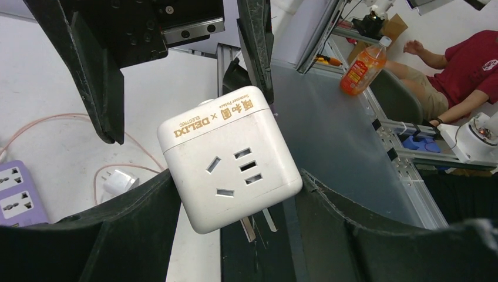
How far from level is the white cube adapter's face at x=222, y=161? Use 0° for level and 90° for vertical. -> 37°
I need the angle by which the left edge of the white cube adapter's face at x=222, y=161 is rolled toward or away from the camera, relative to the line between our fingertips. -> away by 1°
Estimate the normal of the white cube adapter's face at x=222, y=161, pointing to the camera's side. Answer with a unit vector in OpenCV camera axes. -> [-0.02, -0.13, -0.99]
